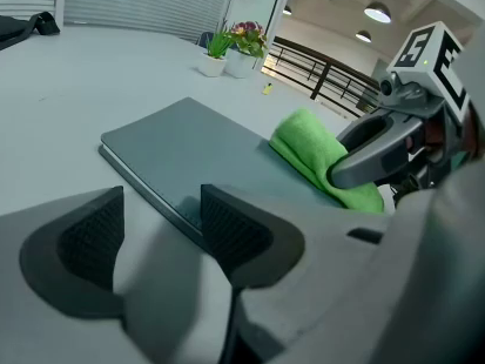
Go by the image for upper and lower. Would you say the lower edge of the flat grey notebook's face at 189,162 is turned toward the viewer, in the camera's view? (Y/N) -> Y
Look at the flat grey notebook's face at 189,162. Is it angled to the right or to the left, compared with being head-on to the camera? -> Right.
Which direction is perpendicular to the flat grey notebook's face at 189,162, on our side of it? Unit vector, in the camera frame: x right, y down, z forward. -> x=0.47, y=-0.60, z=-0.65
